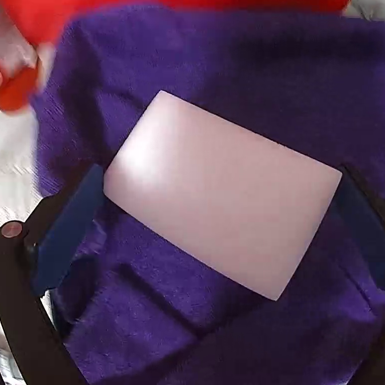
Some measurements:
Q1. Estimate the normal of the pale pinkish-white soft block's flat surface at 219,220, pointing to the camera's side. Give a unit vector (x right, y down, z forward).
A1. [-0.27, -0.26, -0.93]

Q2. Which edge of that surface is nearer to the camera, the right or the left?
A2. Right.

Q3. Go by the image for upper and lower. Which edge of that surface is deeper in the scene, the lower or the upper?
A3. Upper.

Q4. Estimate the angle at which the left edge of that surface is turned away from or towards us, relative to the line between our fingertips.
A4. Away by 12°.

